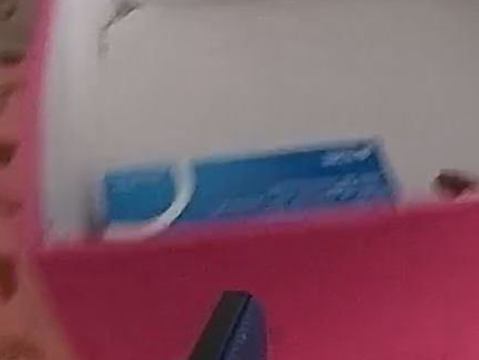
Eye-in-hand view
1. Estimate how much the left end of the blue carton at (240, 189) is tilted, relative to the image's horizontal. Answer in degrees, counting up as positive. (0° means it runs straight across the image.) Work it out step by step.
Ends: left (88, 208); right (393, 169)
Result: -7
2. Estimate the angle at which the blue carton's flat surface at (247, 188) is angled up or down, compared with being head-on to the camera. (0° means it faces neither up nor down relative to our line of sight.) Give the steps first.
Normal (right, down, forward): [-0.01, -0.65, -0.76]
Result: Up by 40 degrees.
